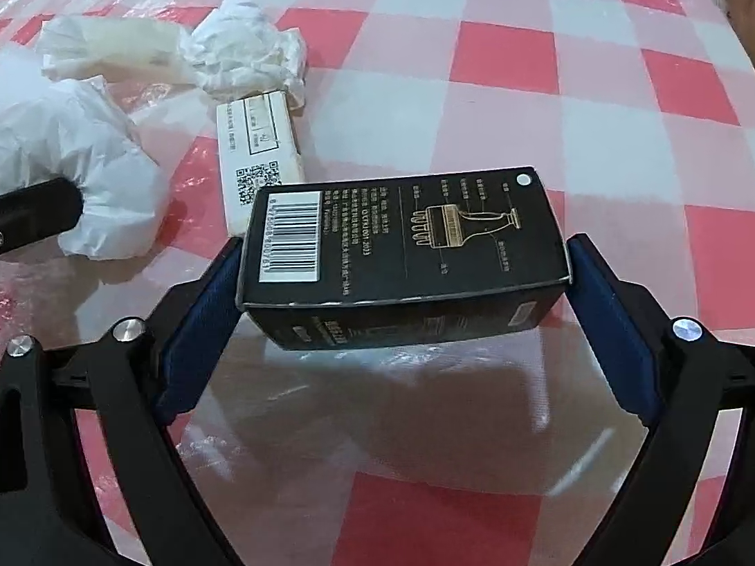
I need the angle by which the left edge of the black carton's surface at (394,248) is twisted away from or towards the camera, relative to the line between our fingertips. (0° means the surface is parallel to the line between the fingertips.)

1° away

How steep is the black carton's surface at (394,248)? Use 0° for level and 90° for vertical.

2°

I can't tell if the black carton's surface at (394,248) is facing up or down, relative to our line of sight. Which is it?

up

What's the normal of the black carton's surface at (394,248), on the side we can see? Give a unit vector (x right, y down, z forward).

(-0.07, -0.41, -0.91)

